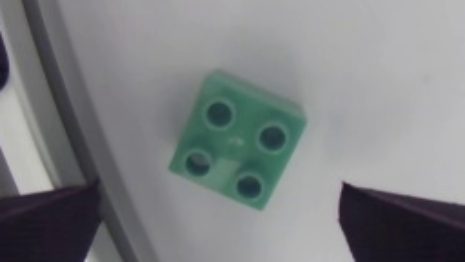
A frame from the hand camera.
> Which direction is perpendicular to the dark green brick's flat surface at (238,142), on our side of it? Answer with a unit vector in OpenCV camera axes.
[-0.05, 0.22, -0.97]
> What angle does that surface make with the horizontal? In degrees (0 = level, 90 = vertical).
4 deg
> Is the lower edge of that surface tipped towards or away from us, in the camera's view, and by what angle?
15 deg away from us
